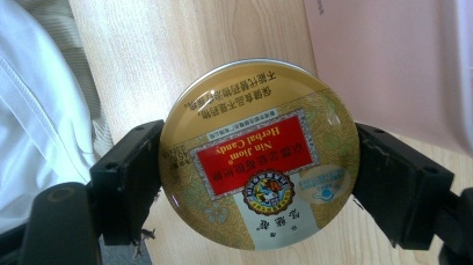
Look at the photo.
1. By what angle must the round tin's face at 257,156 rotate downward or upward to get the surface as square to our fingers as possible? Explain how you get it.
Normal (right, down, forward): x=0.00, y=0.22, z=-0.98
Fingers: x=-0.03, y=-0.33, z=0.94
Result: turn it 7 deg down
